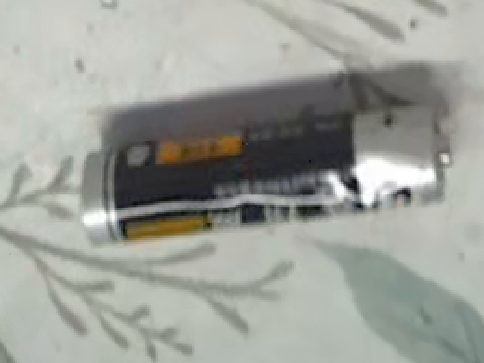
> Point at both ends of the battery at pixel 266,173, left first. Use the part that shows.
81,200 and 448,146
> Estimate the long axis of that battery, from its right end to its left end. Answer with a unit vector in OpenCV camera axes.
(-0.98, 0.11, 0.18)
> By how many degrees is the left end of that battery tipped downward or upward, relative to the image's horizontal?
8 deg down.
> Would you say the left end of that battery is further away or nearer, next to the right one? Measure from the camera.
Further away.
